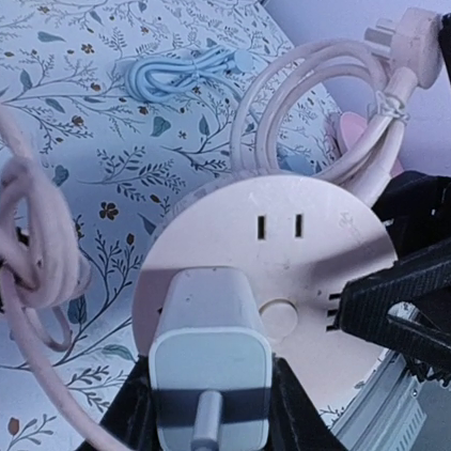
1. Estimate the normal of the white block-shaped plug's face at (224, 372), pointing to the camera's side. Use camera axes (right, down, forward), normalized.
(0.03, 0.19, -0.98)
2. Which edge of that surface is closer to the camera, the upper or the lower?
Upper.
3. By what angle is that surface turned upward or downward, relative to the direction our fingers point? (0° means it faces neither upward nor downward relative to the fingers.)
Up by 20°.
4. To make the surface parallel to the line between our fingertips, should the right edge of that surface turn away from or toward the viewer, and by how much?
0°.
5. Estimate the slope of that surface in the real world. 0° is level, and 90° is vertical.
50°.
